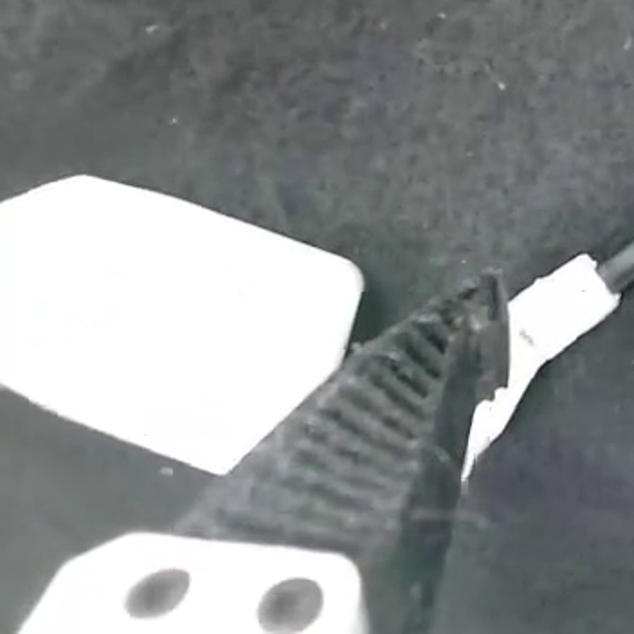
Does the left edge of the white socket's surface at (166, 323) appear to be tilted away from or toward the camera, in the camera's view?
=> away from the camera
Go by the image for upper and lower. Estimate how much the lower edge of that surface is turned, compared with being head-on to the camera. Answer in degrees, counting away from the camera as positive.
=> 26
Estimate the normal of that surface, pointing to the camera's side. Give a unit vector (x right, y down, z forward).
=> [-0.33, 0.40, -0.86]
